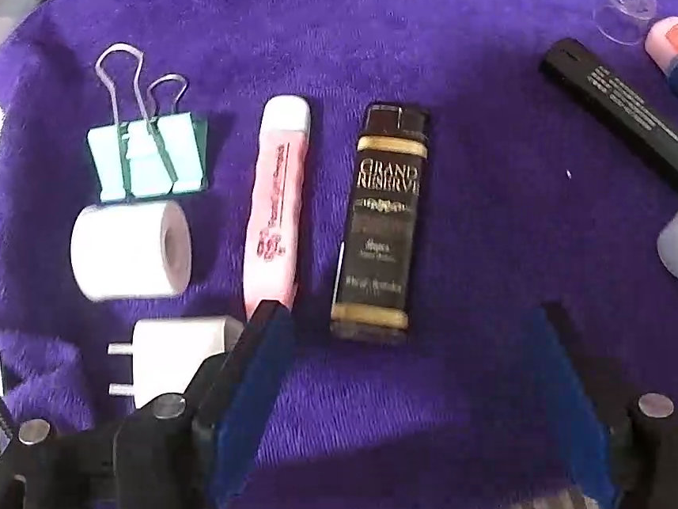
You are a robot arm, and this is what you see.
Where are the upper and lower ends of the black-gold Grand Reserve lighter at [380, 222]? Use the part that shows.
[397, 103] and [363, 342]
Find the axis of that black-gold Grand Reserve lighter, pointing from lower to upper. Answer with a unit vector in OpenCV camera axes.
[0.16, -0.95, 0.26]
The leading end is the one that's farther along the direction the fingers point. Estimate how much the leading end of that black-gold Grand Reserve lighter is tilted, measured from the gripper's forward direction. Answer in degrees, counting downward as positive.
-50
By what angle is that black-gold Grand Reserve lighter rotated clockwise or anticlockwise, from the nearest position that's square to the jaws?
8 degrees clockwise
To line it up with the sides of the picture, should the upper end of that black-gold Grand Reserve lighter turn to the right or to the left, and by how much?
Turn it 8 degrees to the left
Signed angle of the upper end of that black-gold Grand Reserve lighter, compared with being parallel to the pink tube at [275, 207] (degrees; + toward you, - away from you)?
1
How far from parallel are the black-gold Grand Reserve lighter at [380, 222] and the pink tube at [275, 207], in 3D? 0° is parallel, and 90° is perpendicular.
5 degrees
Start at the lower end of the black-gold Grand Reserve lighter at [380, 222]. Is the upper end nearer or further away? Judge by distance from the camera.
Further away
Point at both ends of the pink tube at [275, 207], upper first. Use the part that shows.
[292, 95] and [262, 321]
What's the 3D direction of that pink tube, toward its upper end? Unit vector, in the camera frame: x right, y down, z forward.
[0.07, -0.96, 0.28]
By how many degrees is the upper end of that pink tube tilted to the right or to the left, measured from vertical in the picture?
7 degrees to the right
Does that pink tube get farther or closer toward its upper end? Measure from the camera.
Farther
